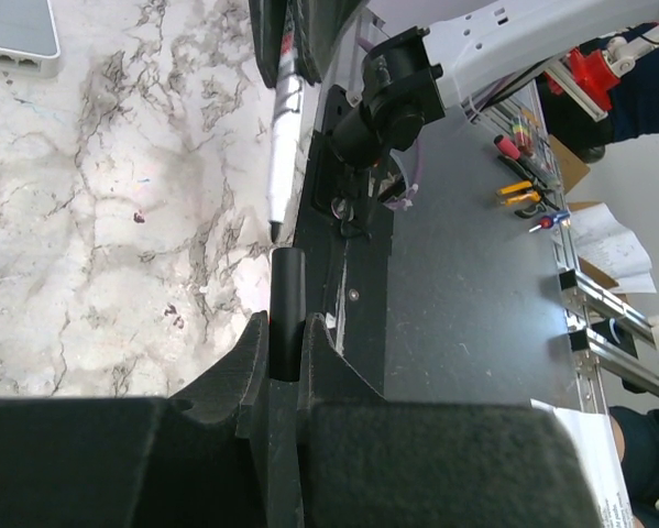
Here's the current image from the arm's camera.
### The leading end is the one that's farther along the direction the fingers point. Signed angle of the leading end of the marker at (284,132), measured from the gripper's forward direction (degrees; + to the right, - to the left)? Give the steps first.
Ends: upper (293,5); lower (276,242)
Axis, lower to upper (right, down, forward): (0.04, -0.97, 0.25)
Fingers: (-0.03, -0.76, 0.65)
Result: 3

